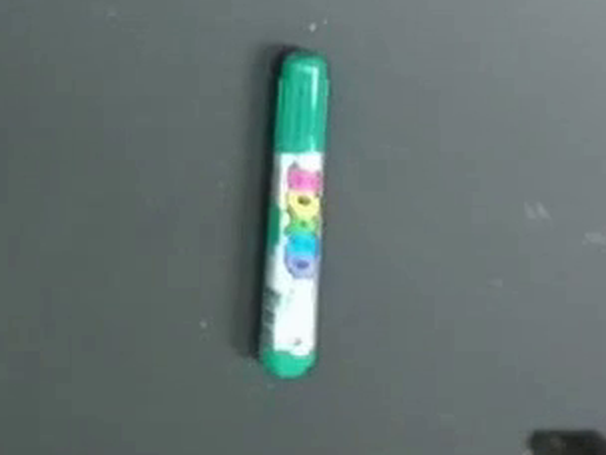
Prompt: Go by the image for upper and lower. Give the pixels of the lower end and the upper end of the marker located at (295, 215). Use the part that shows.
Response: (287, 376) and (303, 50)

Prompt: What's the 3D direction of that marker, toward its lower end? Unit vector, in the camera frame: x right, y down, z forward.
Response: [-0.04, 0.95, 0.32]

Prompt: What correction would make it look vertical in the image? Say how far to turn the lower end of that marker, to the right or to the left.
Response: Turn it right by 3°

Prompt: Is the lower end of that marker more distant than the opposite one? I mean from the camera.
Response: Yes

